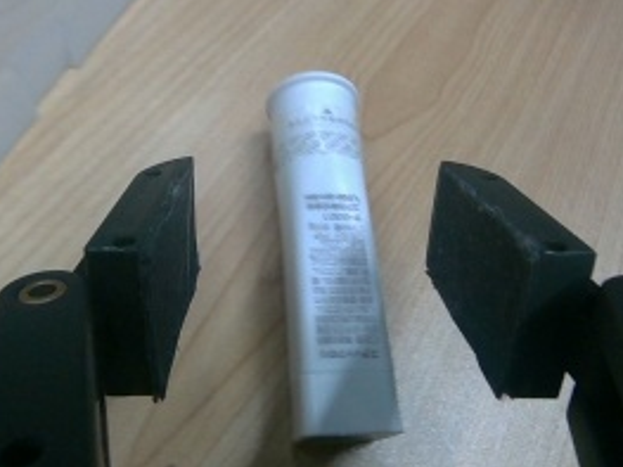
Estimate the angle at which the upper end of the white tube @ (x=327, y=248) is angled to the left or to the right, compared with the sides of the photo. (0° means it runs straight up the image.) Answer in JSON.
{"direction": "left", "degrees": 6}
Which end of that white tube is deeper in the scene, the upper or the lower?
Upper.
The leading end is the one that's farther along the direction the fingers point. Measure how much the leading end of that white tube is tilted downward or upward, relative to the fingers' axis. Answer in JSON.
{"direction": "up", "degrees": 44}
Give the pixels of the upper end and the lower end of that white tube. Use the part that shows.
(x=308, y=73) and (x=347, y=439)
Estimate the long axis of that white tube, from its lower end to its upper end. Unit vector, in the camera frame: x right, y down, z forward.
[-0.08, -0.92, 0.39]
